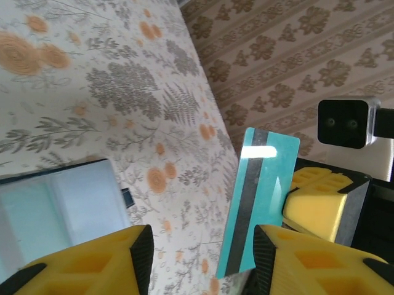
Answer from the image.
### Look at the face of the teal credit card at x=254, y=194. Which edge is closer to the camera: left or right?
The left edge

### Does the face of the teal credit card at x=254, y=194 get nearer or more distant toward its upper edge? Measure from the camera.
Nearer

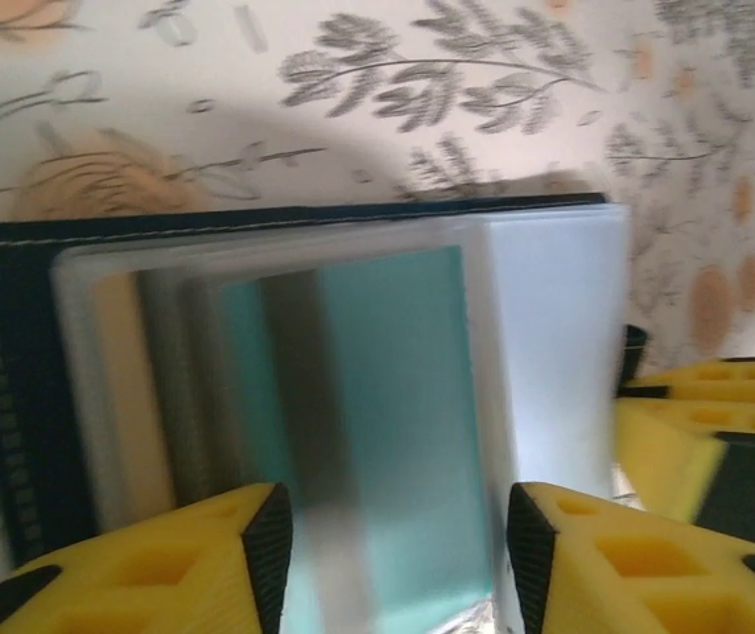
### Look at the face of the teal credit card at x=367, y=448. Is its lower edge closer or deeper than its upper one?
Deeper

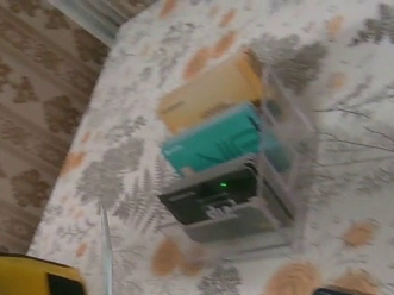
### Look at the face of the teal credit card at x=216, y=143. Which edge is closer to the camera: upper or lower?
The upper edge

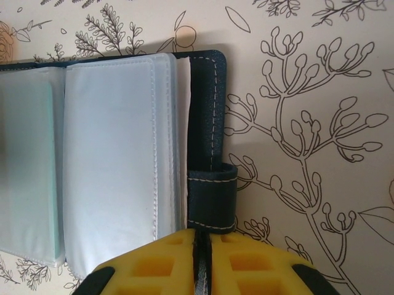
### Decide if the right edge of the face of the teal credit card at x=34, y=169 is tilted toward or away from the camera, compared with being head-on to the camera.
Toward the camera

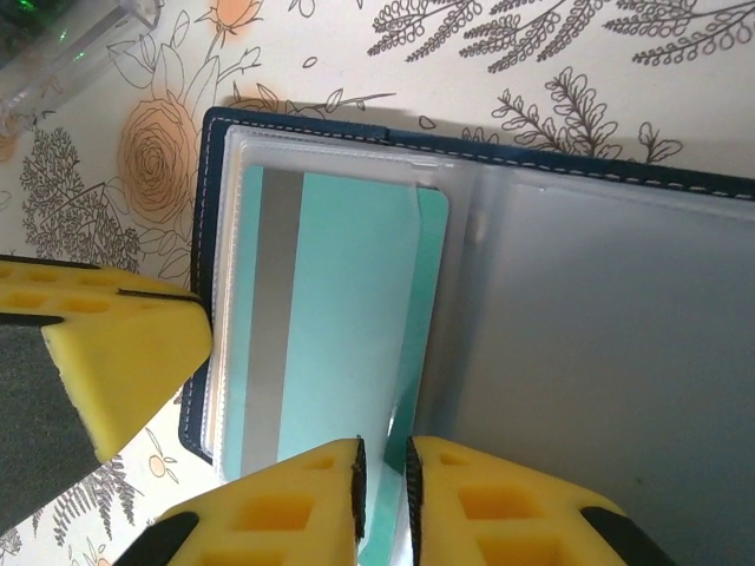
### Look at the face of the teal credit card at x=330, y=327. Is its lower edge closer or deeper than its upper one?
Deeper

